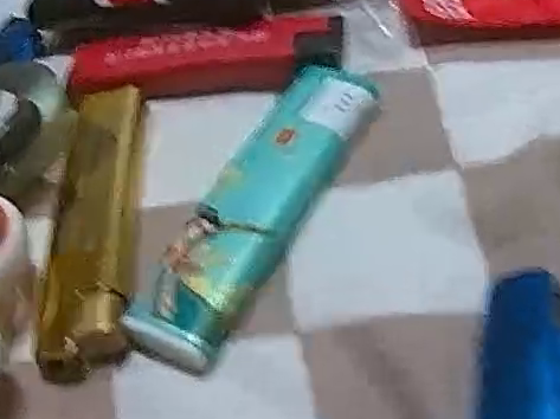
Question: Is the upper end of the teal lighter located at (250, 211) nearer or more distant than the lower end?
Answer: more distant

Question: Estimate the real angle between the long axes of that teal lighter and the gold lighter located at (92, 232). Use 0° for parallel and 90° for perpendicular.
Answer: 34 deg

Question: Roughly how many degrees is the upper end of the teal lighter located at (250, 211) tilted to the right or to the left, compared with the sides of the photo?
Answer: 35 deg to the right

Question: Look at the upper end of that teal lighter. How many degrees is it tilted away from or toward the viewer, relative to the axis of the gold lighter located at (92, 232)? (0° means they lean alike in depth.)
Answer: 15 deg toward the viewer

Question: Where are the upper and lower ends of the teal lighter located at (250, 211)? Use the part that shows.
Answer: (355, 69) and (154, 359)

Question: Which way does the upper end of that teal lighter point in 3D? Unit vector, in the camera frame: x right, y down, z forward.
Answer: [0.49, -0.71, 0.50]

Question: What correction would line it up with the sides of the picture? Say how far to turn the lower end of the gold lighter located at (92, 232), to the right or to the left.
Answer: turn it 8 deg to the right

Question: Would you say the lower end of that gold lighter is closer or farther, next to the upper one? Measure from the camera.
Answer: closer

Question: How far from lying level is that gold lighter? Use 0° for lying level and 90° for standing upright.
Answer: 1 deg

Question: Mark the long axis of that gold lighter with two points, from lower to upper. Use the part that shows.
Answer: (77, 383) and (119, 83)

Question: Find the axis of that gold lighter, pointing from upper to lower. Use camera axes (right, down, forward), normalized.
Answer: [0.06, 0.72, -0.69]

